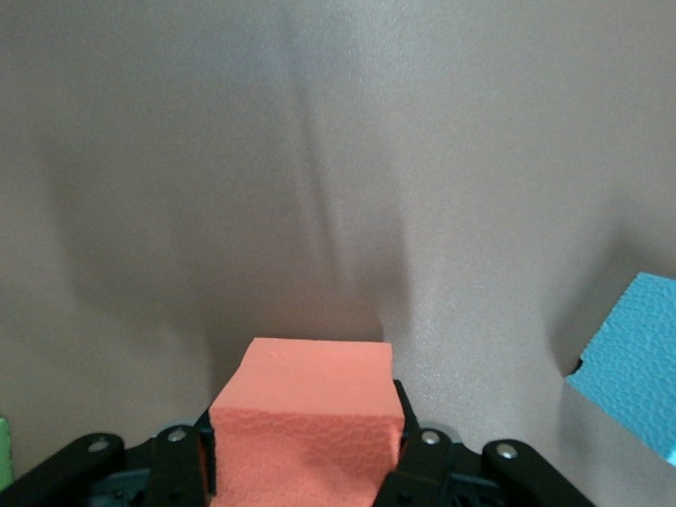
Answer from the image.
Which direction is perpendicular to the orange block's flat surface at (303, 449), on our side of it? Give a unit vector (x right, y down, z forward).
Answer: [-0.05, 0.15, -0.99]
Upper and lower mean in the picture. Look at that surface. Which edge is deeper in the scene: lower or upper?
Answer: the lower edge
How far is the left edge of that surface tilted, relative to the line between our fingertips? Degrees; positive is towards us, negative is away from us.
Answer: -3
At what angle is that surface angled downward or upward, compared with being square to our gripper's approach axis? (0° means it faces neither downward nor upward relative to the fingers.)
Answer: 4° downward
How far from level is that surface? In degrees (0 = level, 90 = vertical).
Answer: 4°
